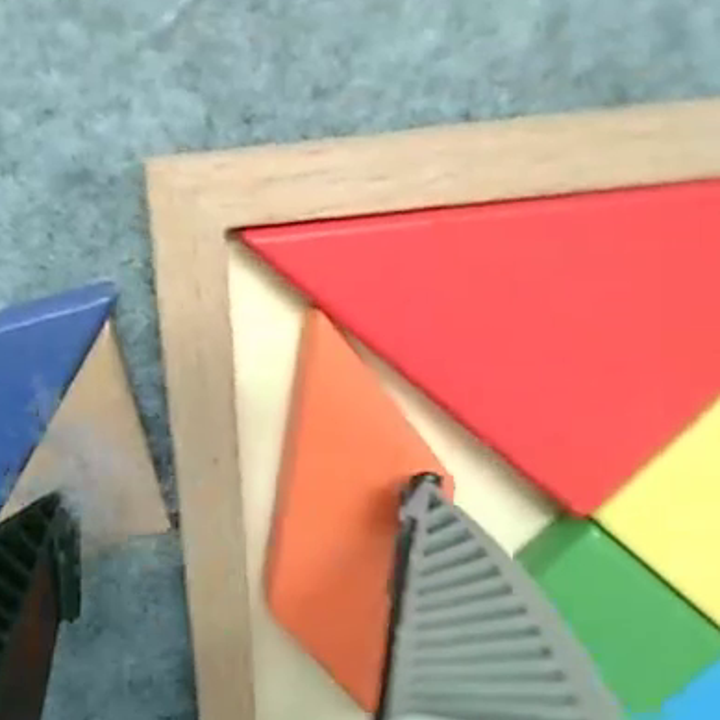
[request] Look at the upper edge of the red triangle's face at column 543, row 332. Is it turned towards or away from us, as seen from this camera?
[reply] Towards.
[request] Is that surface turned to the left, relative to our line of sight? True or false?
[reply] False.
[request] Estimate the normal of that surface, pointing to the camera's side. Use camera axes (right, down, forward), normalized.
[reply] x=0.24, y=0.29, z=-0.93
